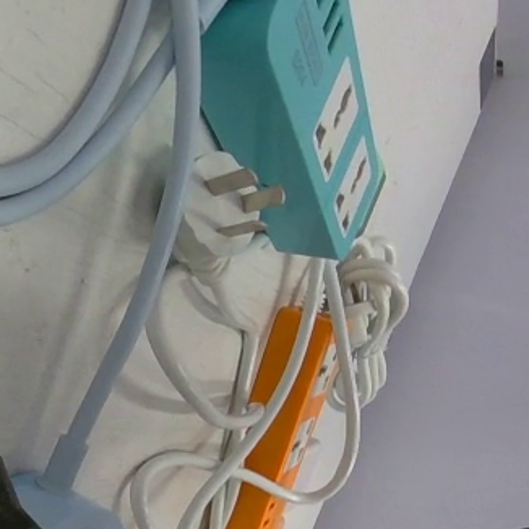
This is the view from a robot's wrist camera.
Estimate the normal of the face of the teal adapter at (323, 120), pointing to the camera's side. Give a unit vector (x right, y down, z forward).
[0.91, 0.22, -0.35]
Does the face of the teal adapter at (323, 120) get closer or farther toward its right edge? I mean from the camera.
farther
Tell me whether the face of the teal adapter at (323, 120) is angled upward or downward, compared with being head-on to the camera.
down
